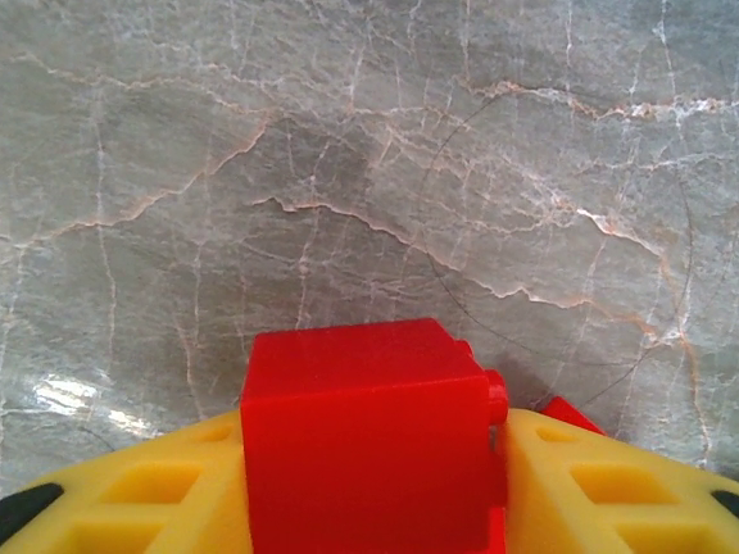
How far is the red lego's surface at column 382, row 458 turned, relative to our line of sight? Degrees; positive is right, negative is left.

10

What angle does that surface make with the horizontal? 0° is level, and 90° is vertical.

3 degrees.

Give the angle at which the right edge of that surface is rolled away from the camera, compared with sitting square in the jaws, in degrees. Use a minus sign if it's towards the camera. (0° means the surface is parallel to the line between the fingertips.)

10

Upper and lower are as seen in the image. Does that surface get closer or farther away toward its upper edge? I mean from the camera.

Closer.

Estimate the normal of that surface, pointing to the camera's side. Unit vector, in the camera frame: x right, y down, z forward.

[0.13, 0.16, -0.98]

